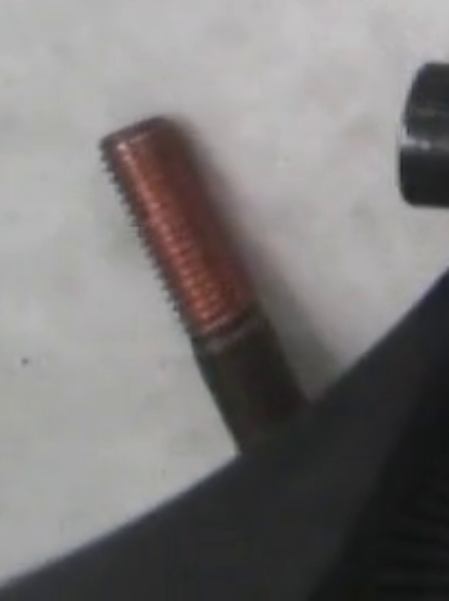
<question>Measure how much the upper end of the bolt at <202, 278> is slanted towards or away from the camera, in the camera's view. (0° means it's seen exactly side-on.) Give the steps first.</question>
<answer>Ends: upper <133, 125>; lower <272, 433>
Axis, lower to upper (right, down, forward): x=-0.42, y=-0.90, z=-0.08
Result: towards the camera by 3 degrees</answer>
